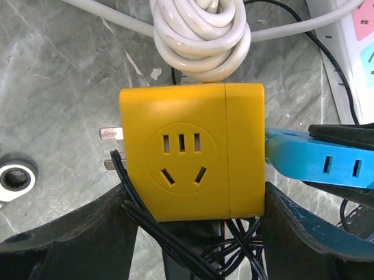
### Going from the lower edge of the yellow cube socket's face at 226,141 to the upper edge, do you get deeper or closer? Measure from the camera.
Closer

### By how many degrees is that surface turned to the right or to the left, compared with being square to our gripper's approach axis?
1° right

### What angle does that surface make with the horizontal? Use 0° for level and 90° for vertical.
25°

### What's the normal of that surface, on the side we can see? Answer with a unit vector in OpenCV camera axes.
(-0.08, 0.18, -0.98)

